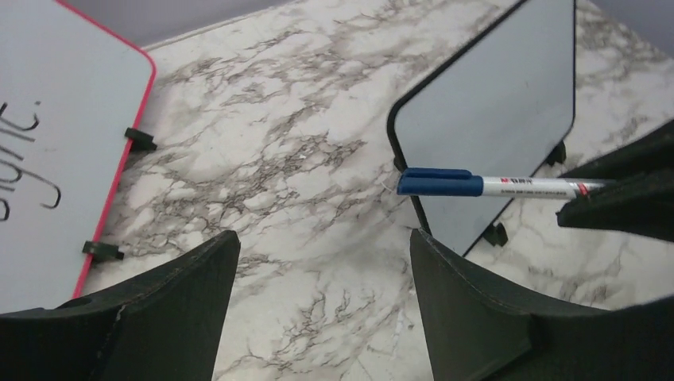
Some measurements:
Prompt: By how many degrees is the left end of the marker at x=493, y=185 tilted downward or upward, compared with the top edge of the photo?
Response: 2° up.

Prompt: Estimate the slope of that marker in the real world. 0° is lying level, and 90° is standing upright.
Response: 5°.

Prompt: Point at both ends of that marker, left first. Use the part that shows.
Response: x=397, y=181 and x=610, y=190

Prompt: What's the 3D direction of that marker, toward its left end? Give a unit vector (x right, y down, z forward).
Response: [-0.99, -0.04, 0.10]

